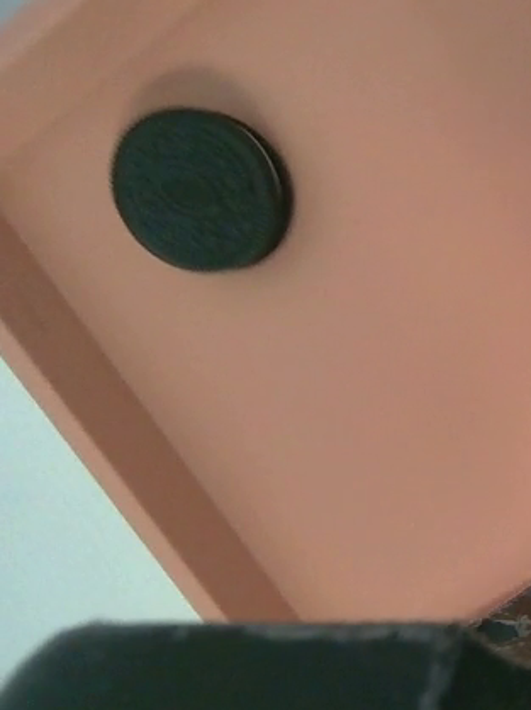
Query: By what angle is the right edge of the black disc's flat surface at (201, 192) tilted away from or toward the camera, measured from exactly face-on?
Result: toward by 35 degrees
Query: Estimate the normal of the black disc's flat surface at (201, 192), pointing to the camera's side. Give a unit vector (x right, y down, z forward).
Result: (-0.52, 0.21, -0.83)
